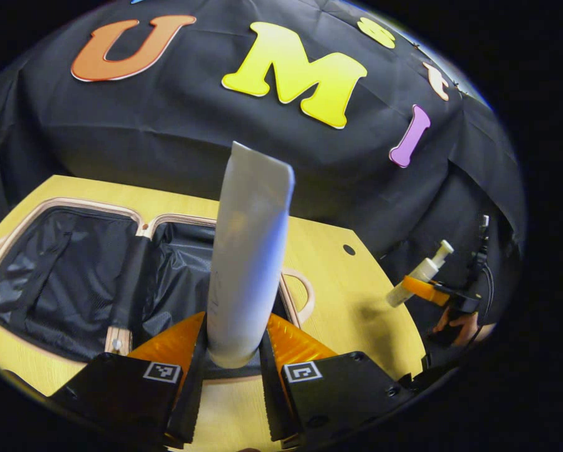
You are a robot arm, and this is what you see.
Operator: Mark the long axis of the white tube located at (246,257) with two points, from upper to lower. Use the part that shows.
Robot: (263,144) and (225,367)
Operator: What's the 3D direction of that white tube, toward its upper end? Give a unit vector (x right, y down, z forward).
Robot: x=0.17, y=-0.95, z=-0.24
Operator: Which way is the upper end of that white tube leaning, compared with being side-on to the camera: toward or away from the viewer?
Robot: Toward.
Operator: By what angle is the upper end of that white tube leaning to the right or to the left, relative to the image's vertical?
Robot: Right by 10 deg.
